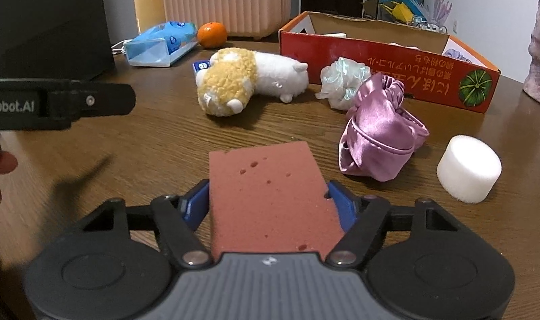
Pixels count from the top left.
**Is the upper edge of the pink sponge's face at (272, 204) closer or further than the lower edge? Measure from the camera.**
further

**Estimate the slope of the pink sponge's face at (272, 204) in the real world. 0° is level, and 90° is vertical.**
3°

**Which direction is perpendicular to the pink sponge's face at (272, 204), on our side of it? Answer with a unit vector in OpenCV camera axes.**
[0.01, -0.72, -0.69]

